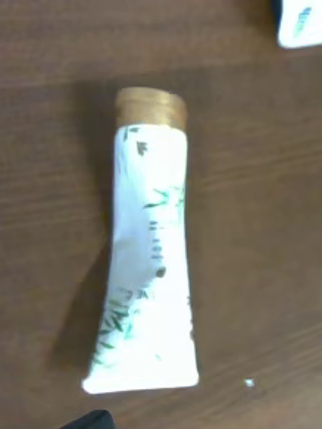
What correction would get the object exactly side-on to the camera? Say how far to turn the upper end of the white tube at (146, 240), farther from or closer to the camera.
turn it 4 degrees closer to the camera
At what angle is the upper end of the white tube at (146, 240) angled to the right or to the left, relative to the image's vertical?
0 degrees
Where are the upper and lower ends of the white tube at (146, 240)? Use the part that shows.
(146, 88) and (147, 389)
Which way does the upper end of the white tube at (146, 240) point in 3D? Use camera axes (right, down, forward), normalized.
[0.02, -0.99, 0.12]
